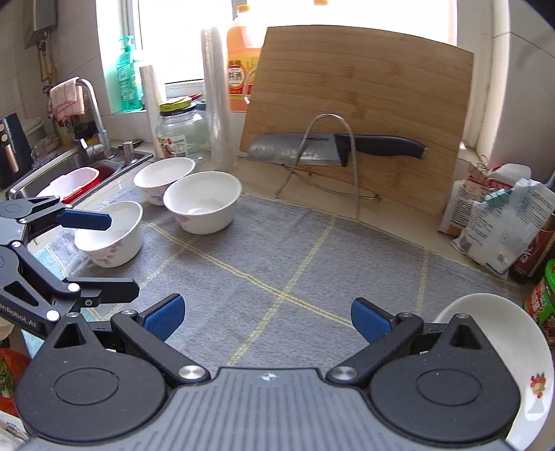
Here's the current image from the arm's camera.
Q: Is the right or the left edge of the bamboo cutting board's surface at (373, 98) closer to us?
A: right
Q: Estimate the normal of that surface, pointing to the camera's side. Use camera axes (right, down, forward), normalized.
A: (-0.54, 0.18, -0.82)
